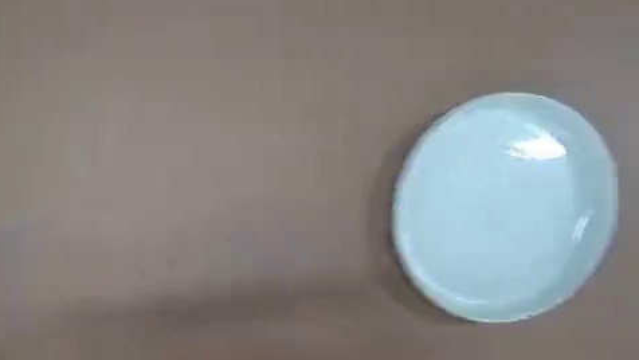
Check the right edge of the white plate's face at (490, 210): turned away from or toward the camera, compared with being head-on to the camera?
Away.
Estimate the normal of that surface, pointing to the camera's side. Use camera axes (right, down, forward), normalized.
x=0.24, y=-0.09, z=-0.97
